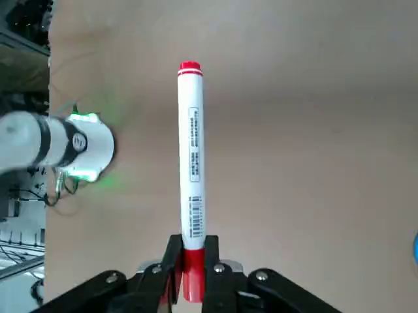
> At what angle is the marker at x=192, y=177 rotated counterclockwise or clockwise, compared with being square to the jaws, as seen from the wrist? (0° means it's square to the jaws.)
1 degree CCW.
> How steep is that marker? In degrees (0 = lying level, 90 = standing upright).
0 degrees.
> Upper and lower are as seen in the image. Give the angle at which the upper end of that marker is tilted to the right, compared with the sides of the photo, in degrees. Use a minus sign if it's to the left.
-1
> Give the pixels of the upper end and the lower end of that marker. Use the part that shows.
x=189, y=60 and x=195, y=302
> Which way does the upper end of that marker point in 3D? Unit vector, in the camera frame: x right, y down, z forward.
[-0.03, -1.00, 0.06]
